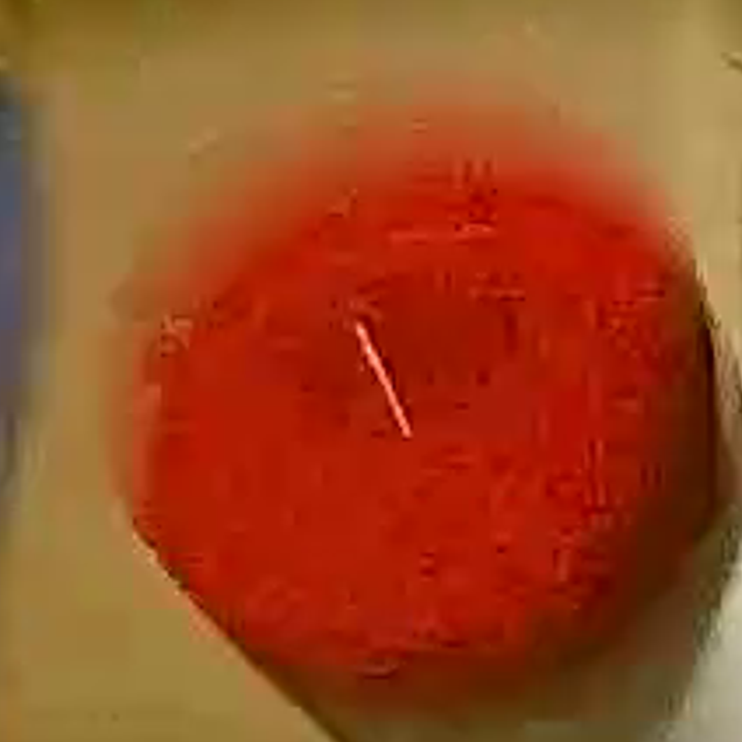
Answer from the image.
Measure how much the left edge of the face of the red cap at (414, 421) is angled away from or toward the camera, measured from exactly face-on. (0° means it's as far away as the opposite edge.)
Away from the camera by 9°
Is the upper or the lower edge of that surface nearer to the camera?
The lower edge
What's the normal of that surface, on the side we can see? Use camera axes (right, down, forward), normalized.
x=-0.17, y=-0.27, z=-0.95
